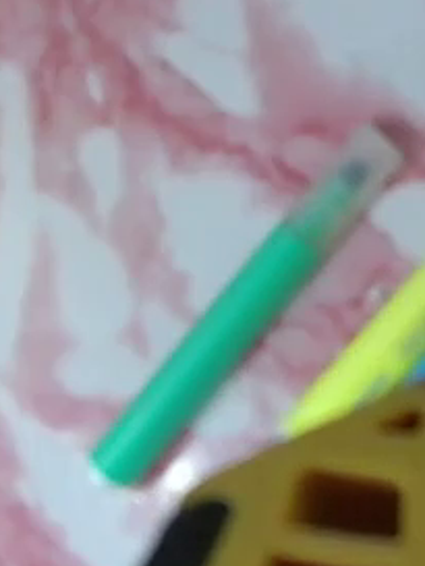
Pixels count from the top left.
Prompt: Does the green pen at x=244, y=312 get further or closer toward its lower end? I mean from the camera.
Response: further

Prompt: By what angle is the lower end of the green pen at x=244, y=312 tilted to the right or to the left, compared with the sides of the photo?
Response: to the left by 40 deg

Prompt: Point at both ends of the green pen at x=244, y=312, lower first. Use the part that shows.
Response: x=107, y=478 and x=387, y=141

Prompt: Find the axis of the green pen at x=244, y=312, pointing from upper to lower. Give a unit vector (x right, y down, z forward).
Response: [-0.64, 0.75, 0.18]

